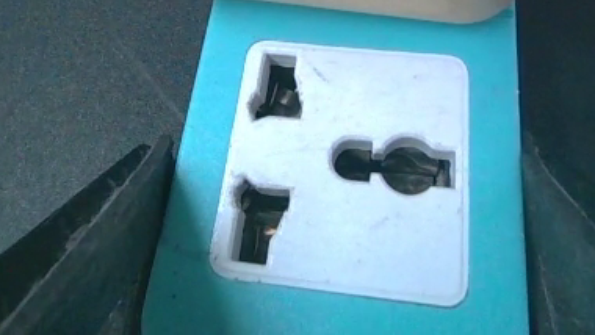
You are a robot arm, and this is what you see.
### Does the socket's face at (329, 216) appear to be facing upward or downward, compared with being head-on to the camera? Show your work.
Normal (right, down, forward): [-0.09, -0.23, -0.97]
Result: Up

